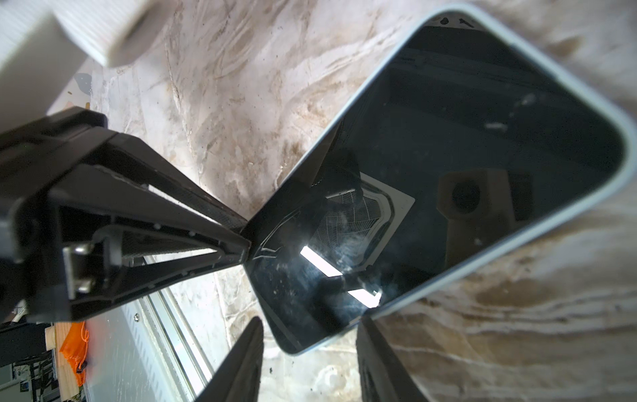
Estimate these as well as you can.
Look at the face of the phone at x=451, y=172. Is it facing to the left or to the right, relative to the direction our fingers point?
To the left.
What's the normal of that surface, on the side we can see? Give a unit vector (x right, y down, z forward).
(-0.55, 0.01, -0.83)
